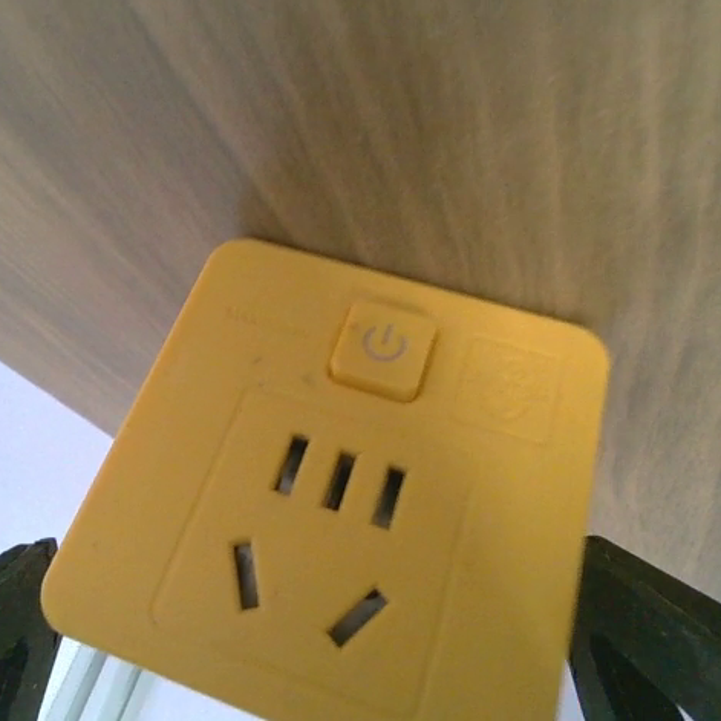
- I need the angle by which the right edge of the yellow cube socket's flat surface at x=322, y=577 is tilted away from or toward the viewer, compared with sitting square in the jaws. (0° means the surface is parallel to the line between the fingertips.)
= 1 degree toward the viewer.
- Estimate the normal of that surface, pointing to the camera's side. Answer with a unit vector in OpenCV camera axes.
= x=0.04, y=-0.41, z=-0.91
